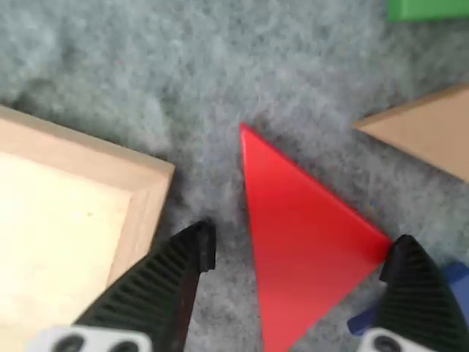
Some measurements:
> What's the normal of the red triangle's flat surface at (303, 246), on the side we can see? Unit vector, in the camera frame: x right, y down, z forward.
x=-0.03, y=0.38, z=-0.92
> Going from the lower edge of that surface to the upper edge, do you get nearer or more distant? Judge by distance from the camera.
Nearer.
